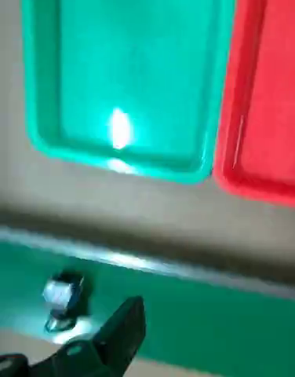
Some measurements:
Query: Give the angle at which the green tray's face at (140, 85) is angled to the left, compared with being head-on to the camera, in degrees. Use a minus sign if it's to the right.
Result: 26
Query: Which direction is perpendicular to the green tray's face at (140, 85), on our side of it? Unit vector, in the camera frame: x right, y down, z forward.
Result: [-0.42, 0.25, -0.87]
